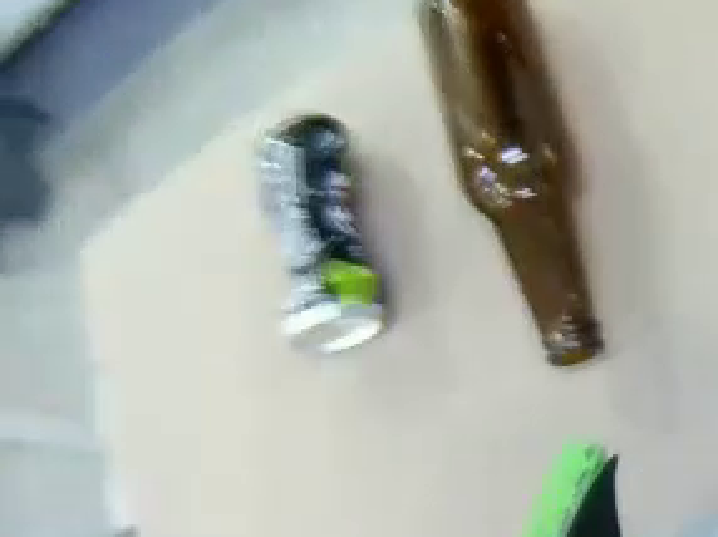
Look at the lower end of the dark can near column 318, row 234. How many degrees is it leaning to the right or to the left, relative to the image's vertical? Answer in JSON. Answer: {"direction": "right", "degrees": 12}
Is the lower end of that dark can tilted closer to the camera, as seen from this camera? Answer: yes
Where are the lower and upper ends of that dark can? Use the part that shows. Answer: column 345, row 350 and column 297, row 117
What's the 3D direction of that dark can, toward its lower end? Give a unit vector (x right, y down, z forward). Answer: (0.22, 0.91, -0.34)
